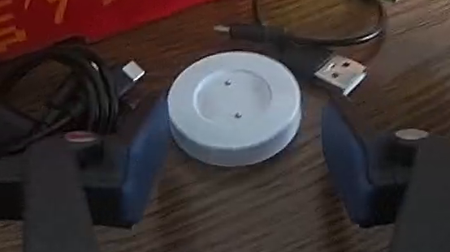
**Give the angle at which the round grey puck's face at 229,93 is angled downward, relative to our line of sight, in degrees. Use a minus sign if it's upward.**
-37

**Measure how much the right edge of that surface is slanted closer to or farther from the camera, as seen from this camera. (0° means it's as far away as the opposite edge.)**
closer by 5 deg

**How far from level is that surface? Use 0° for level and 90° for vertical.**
6 deg

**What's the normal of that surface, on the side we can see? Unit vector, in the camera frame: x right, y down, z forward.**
(-0.07, -0.55, -0.83)

